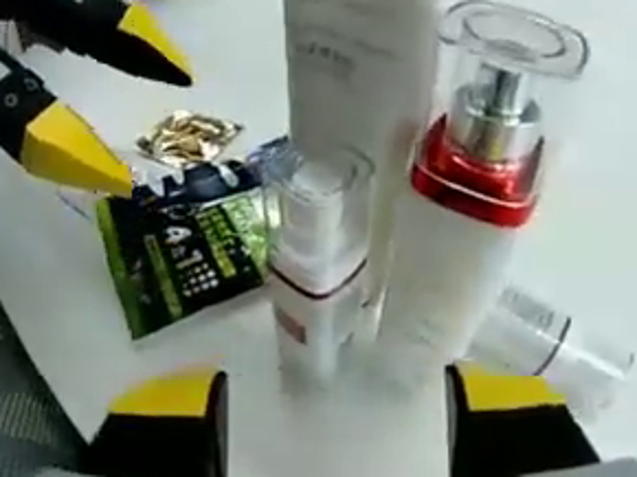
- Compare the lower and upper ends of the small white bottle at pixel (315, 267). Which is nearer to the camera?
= upper
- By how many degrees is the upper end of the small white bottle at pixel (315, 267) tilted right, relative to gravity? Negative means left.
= 2
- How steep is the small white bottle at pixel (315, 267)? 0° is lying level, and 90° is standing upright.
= 83 degrees
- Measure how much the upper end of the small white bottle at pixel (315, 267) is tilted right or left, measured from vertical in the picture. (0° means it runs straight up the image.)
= right by 3 degrees
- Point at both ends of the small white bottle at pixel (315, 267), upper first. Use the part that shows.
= (321, 148) and (309, 385)
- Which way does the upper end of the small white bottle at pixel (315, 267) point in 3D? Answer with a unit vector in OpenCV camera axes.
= (0.04, -0.74, -0.67)
